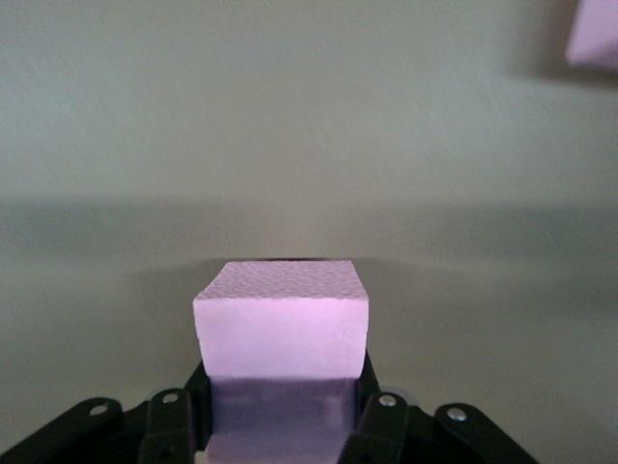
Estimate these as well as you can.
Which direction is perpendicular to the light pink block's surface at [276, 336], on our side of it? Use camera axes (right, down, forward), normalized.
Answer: x=0.00, y=0.26, z=-0.97
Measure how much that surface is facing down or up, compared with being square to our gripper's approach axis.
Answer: 11 degrees down
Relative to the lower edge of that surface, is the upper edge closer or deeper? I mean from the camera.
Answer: Closer
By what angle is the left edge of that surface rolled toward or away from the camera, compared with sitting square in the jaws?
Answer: 0 degrees
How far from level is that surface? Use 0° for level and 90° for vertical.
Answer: 5 degrees
